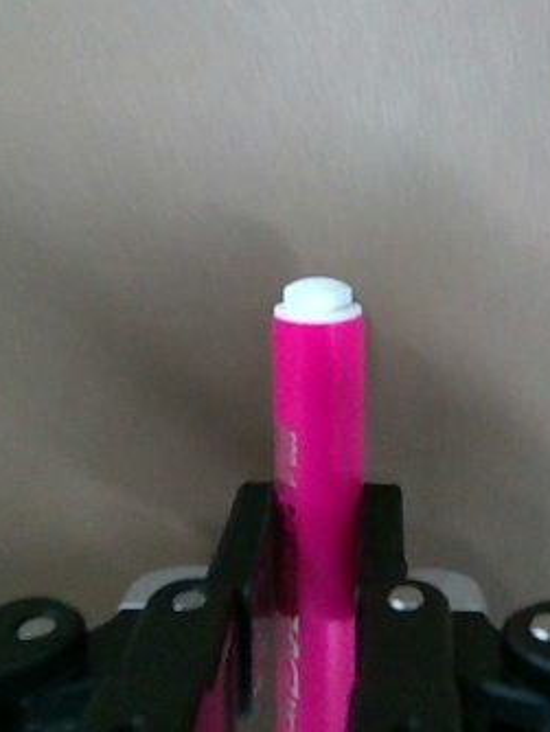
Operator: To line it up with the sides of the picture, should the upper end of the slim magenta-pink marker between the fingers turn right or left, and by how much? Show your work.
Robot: Ends: upper (x=320, y=277); lower (x=316, y=731)
Result: 0°
